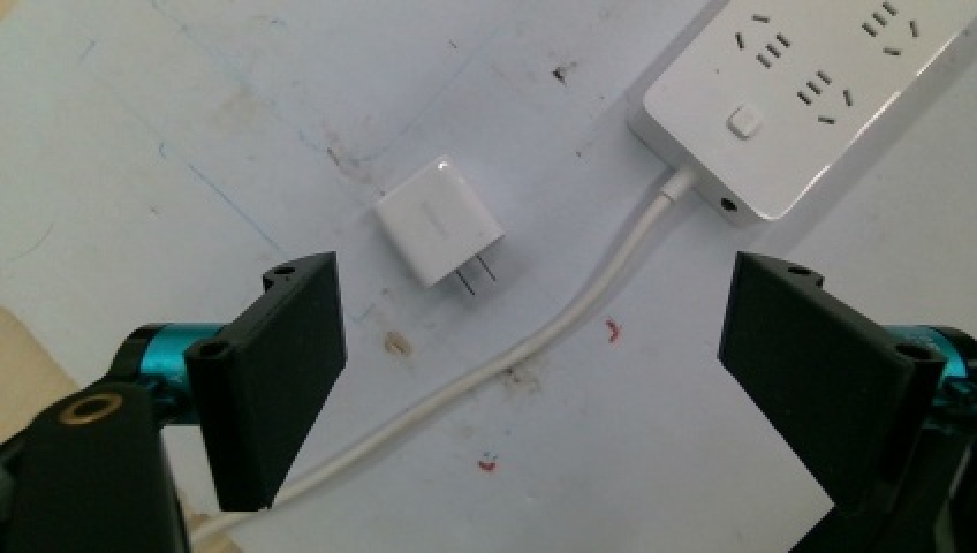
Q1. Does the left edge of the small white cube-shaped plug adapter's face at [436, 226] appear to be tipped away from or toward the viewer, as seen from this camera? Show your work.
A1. Normal (right, down, forward): x=-0.13, y=0.10, z=-0.99
Result: Away.

